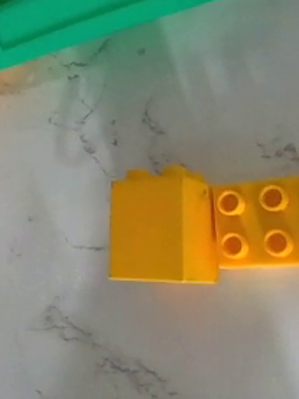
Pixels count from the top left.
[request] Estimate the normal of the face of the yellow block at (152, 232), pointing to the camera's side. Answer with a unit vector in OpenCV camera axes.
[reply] (-0.47, -0.14, -0.87)
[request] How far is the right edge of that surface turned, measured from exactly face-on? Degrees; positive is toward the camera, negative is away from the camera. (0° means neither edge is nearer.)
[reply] 28
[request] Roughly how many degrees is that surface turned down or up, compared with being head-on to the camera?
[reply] 6° up
